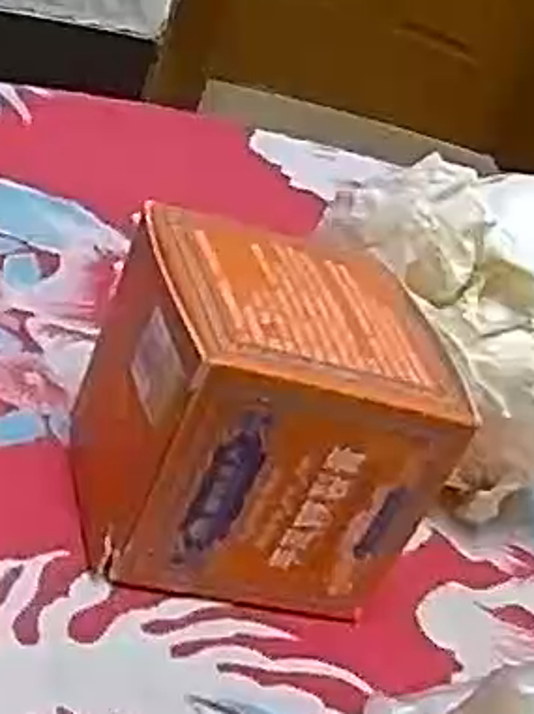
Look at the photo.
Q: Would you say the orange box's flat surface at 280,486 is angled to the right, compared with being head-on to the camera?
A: Yep.
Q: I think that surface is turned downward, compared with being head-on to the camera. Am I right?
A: Yep.
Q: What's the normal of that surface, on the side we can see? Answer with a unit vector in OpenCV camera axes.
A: [0.26, 0.57, -0.78]
